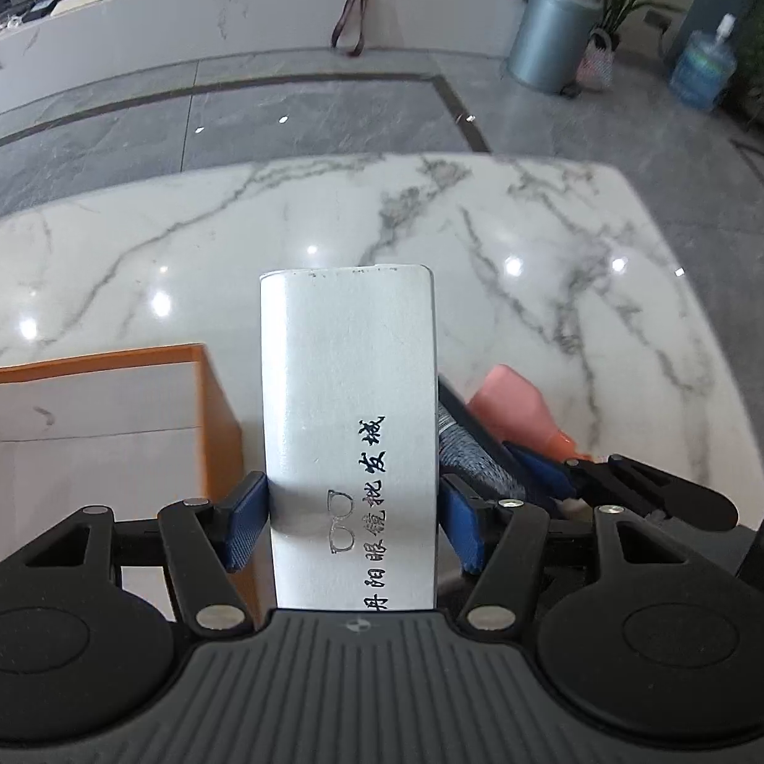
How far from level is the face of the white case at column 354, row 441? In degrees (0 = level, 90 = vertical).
27 degrees
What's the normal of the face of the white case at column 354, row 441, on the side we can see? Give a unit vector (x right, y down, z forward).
x=-0.02, y=0.03, z=-1.00
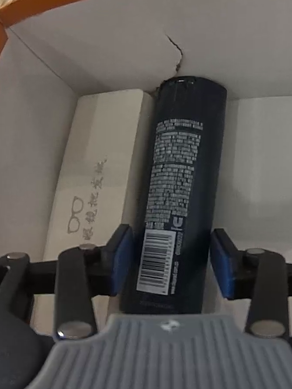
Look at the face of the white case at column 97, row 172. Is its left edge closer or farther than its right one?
Farther
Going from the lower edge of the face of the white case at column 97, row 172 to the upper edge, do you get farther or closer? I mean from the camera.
Farther
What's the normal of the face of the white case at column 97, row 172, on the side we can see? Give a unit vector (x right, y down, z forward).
x=-0.42, y=-0.28, z=-0.86
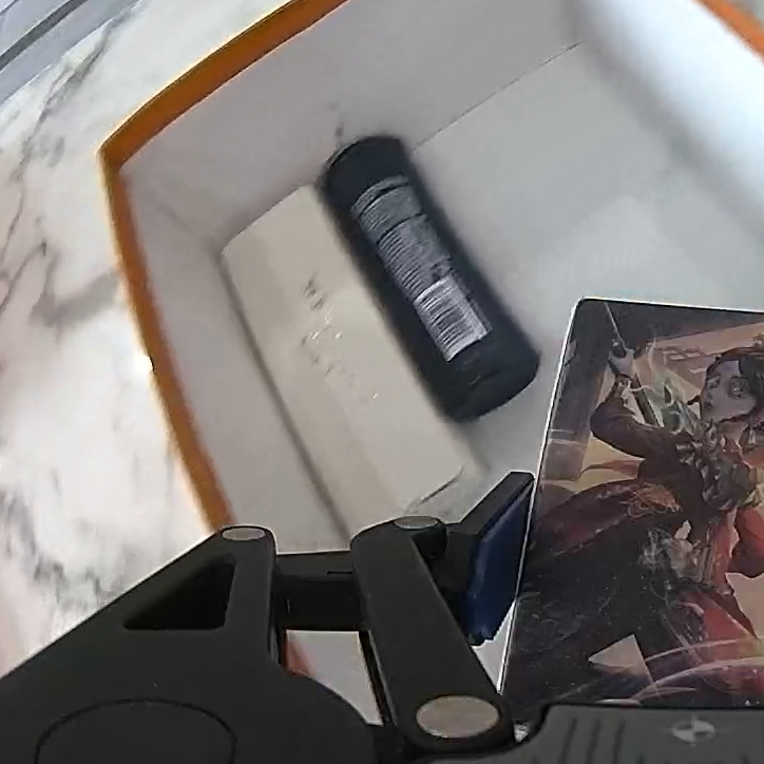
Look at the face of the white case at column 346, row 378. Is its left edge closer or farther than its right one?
Farther
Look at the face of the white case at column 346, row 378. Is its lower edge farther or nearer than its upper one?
Nearer
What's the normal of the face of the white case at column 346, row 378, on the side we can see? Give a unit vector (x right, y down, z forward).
x=-0.43, y=-0.27, z=-0.86
